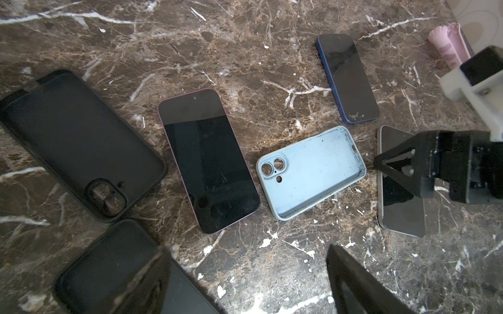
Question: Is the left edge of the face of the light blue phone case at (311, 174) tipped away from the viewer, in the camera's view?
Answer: No.

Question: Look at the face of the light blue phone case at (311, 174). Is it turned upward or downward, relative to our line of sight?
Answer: Upward.

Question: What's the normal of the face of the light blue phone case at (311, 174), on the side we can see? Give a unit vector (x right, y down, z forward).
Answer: x=0.26, y=-0.25, z=-0.94

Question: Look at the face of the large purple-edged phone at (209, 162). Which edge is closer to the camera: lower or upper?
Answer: The lower edge.

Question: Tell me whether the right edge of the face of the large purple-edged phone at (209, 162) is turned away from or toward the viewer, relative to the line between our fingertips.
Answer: Away from the viewer.

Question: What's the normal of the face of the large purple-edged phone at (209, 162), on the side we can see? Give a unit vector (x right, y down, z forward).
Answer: x=0.25, y=-0.22, z=-0.94

